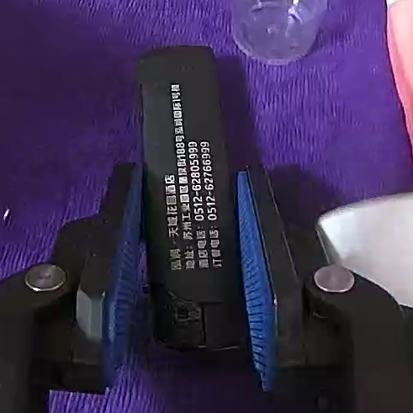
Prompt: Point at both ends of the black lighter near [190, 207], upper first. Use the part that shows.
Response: [180, 45] and [201, 367]

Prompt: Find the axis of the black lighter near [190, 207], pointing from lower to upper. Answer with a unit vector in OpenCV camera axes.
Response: (-0.08, -0.97, 0.25)

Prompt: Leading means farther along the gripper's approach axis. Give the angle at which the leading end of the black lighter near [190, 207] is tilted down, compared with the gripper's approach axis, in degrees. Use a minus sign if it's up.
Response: -43

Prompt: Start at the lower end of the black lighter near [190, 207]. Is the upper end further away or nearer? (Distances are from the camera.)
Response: Further away.

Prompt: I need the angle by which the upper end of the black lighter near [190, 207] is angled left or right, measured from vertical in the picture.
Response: Left by 4°.

